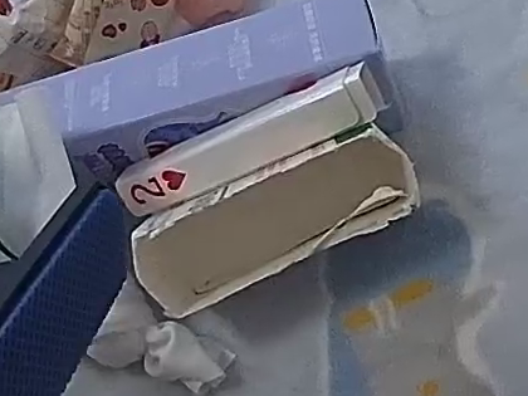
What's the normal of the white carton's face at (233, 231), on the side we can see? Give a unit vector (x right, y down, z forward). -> [0.11, 0.32, -0.94]
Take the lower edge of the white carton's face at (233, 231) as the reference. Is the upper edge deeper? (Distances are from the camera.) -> No.
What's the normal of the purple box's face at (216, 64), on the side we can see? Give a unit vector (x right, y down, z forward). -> [-0.33, -0.44, -0.83]
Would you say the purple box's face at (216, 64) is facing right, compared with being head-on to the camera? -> No.
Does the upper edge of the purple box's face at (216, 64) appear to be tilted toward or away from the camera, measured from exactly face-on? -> Away.
